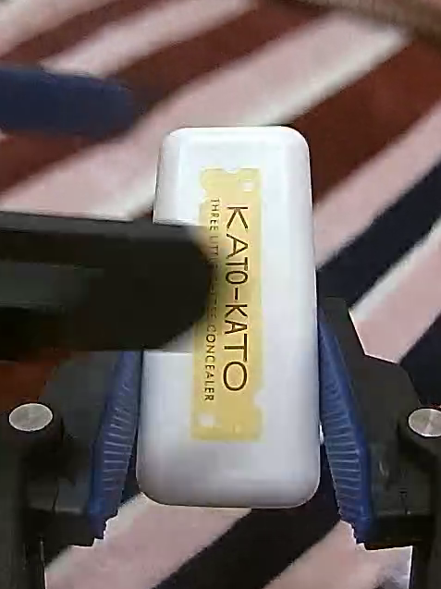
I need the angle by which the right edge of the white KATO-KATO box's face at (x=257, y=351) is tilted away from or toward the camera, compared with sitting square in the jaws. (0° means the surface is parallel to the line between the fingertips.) Away by 4°.
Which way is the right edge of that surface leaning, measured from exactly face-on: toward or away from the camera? Away.
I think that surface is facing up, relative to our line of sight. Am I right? Yep.
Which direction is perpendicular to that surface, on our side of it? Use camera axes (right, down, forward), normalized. x=0.08, y=-0.33, z=-0.94
